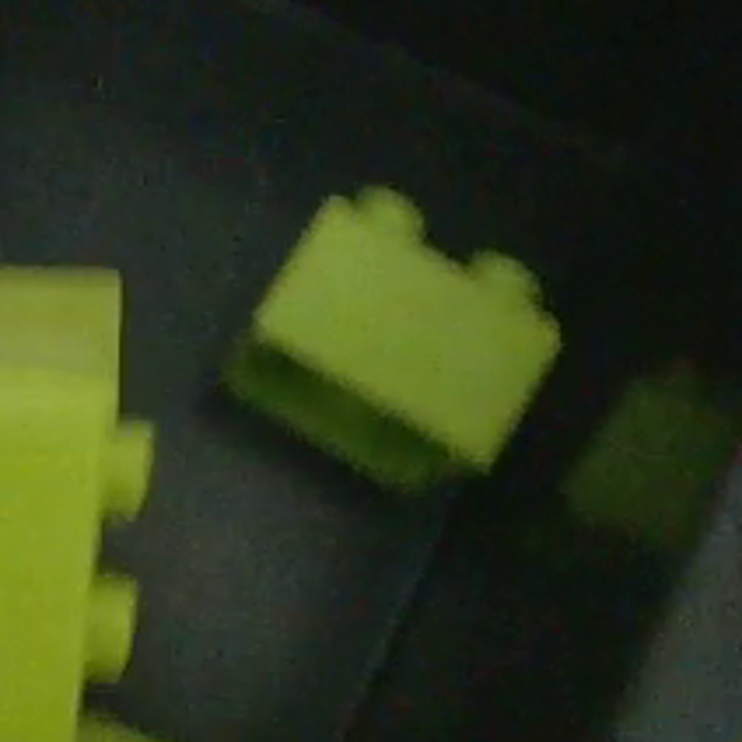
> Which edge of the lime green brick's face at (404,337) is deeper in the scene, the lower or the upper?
Upper
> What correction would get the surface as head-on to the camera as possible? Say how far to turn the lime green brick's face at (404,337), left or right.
Turn it left by 16°
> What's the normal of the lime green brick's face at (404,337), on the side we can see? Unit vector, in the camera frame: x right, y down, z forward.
x=0.26, y=-0.21, z=-0.94
